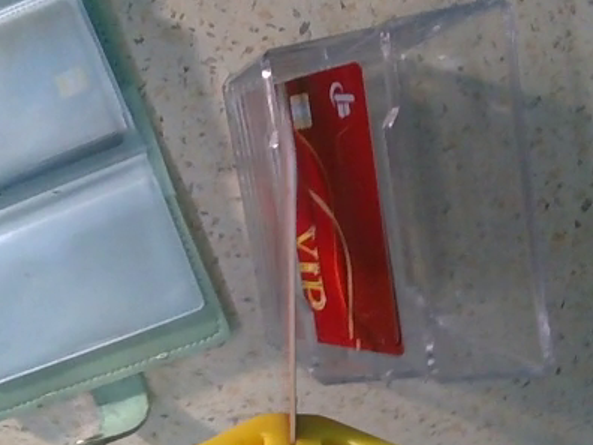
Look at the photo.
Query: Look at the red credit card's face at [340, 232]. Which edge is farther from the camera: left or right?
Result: Left
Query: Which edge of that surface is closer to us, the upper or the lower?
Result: Upper
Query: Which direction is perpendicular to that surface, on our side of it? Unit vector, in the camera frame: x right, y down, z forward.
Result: x=-0.70, y=0.22, z=-0.68
